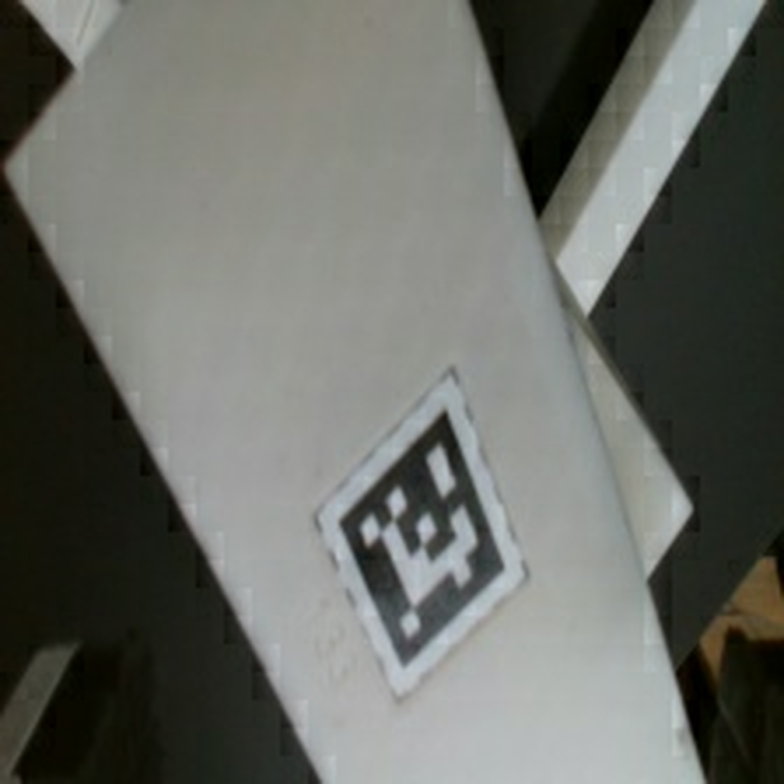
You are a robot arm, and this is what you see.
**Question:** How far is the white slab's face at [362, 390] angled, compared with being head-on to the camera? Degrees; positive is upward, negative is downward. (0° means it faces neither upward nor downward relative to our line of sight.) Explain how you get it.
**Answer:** Normal (right, down, forward): [0.04, 0.38, -0.92]
Result: -23

